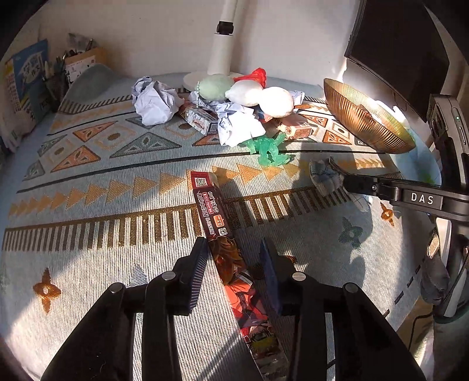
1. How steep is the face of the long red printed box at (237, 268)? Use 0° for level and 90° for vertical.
3°
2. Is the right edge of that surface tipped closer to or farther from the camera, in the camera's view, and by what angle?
farther by 7°
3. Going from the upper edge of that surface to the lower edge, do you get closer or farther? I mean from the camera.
closer
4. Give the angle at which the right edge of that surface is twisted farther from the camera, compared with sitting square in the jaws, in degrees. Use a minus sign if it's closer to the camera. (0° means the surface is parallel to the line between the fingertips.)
5
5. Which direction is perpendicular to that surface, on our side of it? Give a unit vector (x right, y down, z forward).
x=0.11, y=-0.62, z=-0.77
